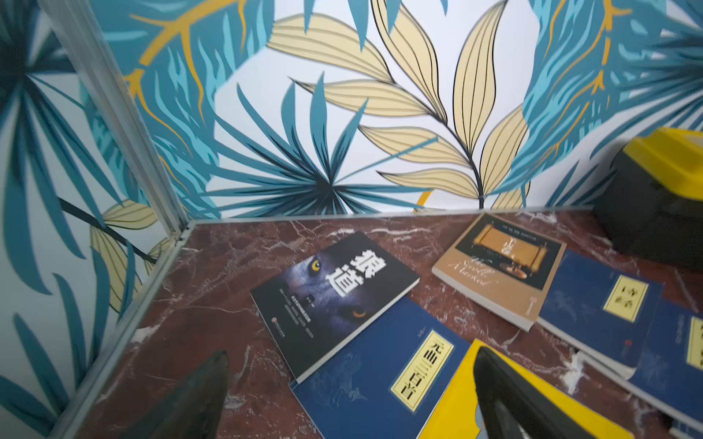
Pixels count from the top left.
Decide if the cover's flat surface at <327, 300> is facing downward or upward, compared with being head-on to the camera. up
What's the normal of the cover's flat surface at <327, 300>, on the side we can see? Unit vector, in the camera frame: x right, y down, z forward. [-0.04, -0.81, -0.59]
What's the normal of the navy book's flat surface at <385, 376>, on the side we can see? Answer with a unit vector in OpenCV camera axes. [0.00, -0.80, -0.60]
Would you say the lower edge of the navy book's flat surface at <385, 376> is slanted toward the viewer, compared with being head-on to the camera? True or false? true
